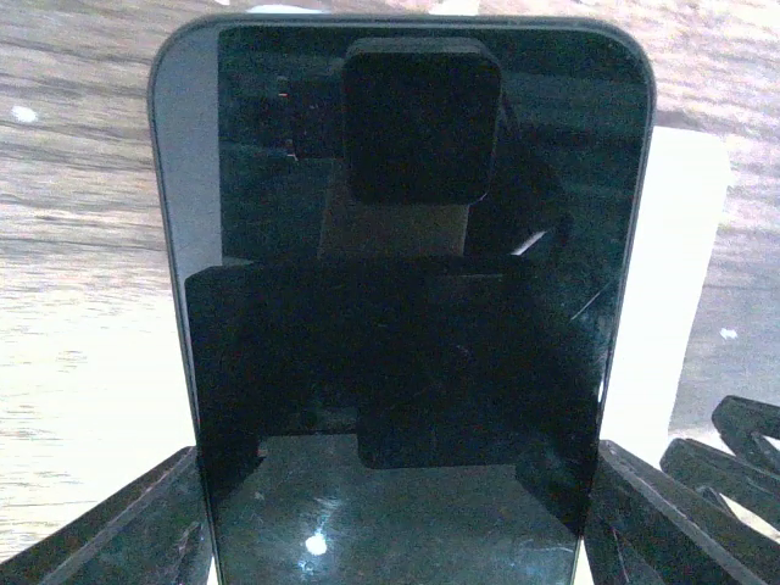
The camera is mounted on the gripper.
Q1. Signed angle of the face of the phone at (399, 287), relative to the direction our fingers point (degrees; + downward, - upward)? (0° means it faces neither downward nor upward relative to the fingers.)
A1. -7

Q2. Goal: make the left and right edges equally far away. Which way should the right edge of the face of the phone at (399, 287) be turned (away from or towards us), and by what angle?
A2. turn it 2 degrees towards us

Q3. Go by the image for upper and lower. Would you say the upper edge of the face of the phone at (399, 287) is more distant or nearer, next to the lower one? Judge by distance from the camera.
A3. nearer

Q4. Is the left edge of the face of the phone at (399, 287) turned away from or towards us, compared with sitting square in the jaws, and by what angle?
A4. 2 degrees towards

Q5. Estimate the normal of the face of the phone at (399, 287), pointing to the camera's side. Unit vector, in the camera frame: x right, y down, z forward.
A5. [0.02, 0.30, -0.96]

